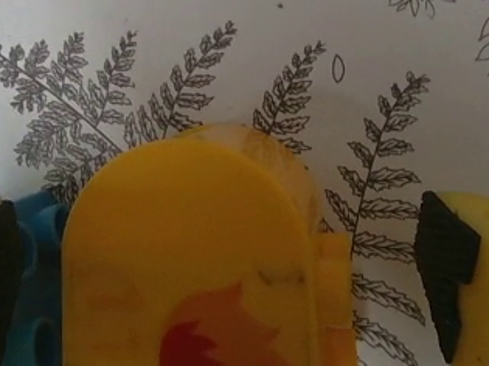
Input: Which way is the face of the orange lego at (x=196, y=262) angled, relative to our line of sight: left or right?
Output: left
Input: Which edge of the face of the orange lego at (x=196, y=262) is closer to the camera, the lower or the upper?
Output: upper
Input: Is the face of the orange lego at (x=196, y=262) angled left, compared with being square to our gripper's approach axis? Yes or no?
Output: yes
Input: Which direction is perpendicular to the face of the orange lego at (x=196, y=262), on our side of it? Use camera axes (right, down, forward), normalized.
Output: x=-0.16, y=0.17, z=-0.97
